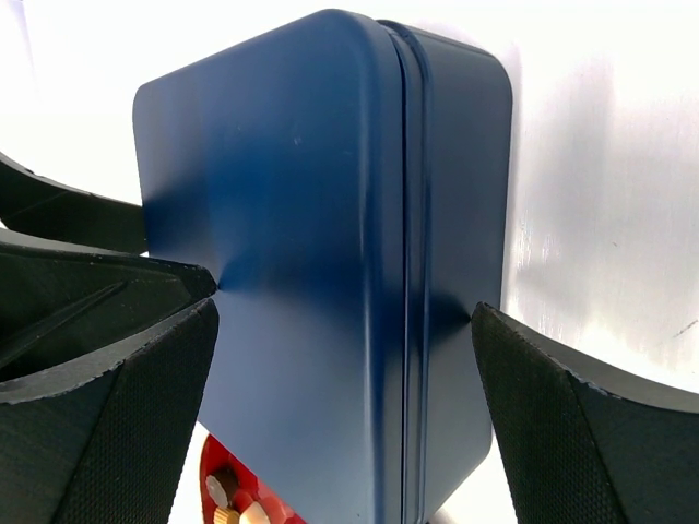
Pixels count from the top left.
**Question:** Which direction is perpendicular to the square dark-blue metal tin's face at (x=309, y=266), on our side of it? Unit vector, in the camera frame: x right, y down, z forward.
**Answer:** [-0.70, 0.18, -0.69]

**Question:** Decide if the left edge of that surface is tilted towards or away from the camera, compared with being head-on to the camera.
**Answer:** away from the camera

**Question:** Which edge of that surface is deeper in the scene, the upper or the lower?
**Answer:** the lower edge

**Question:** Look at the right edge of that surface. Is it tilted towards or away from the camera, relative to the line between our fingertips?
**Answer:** towards the camera

